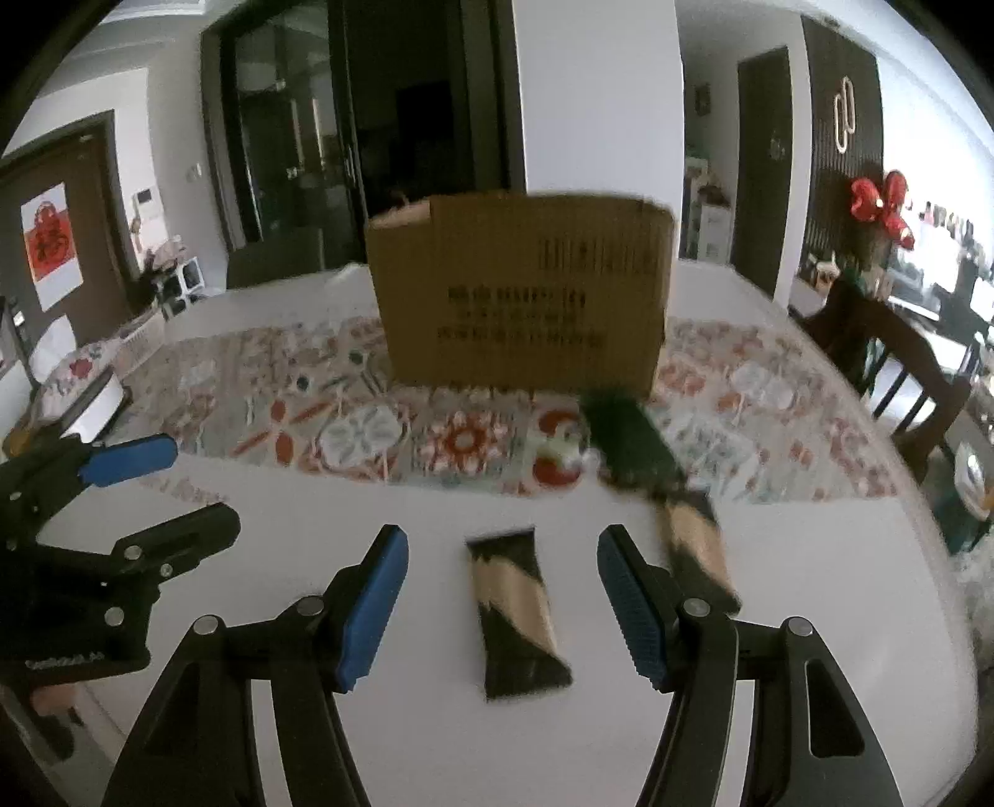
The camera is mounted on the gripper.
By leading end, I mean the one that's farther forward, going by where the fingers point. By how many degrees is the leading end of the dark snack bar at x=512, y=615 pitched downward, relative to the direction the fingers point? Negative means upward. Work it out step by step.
Ends: upper x=496, y=534; lower x=530, y=695
Axis, lower to upper (right, down, forward): x=-0.17, y=-0.64, z=0.75
Fingers: x=0.01, y=-0.20, z=0.98
Result: -30
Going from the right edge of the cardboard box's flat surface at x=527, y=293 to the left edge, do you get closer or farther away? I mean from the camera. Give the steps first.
Normal (right, down, forward): x=-0.23, y=0.61, z=-0.76
Result: Farther away
